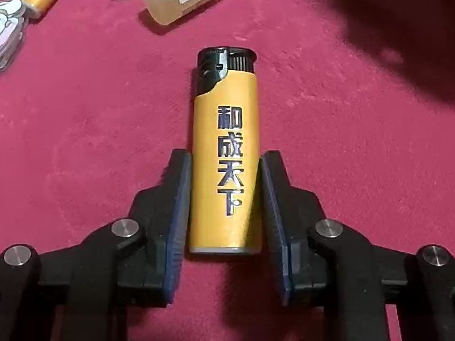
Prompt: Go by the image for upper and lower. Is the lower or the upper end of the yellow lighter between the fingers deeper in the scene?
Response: the upper end

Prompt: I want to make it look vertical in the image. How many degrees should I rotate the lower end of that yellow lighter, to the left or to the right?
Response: 0°

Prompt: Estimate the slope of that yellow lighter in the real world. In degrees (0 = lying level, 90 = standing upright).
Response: 1°

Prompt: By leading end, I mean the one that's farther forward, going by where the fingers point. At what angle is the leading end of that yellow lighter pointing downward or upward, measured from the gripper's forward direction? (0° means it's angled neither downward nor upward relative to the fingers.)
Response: upward by 41°

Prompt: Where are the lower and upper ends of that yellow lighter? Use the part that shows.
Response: (224, 254) and (225, 47)

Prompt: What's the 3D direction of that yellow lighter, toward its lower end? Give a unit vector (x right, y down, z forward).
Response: (0.00, 0.94, -0.33)

